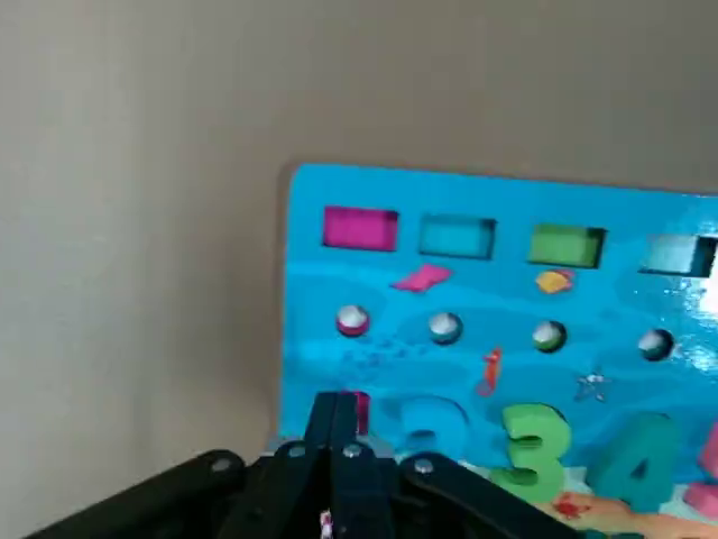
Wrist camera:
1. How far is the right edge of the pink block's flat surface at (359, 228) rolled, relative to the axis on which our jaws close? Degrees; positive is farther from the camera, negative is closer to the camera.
0
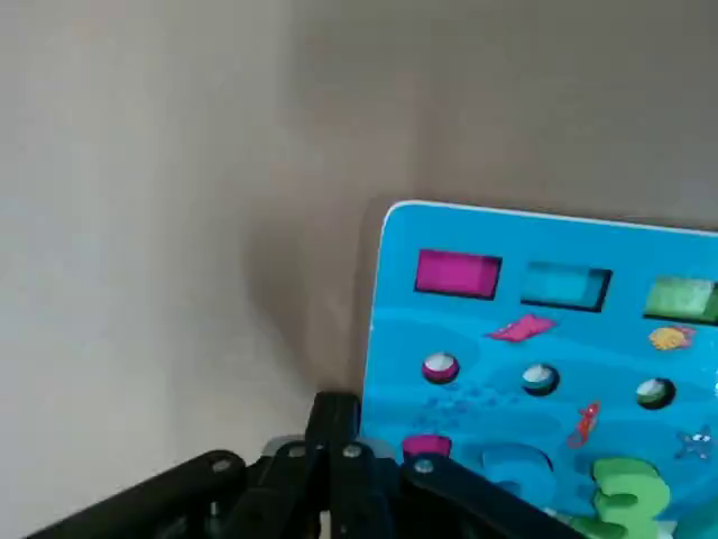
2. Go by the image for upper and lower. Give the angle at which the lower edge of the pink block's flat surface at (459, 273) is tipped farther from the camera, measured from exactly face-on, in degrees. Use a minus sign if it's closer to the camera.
19
